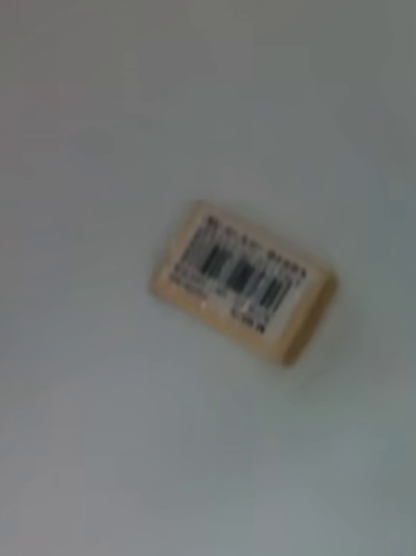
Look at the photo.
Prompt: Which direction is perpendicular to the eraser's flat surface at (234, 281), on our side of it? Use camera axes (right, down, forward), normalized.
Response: (-0.28, -0.18, -0.94)

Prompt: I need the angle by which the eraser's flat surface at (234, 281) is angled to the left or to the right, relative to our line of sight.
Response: 15° to the left

